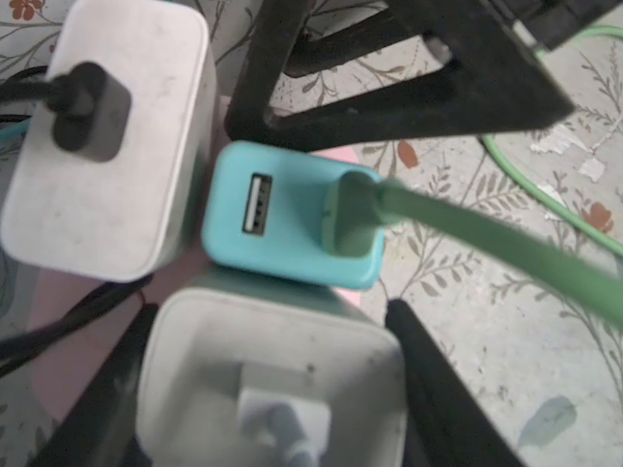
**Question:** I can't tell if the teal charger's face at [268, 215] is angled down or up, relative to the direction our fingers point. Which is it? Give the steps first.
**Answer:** Normal (right, down, forward): (0.08, 0.02, -1.00)
Fingers: (-0.08, -0.71, 0.70)
Result: up

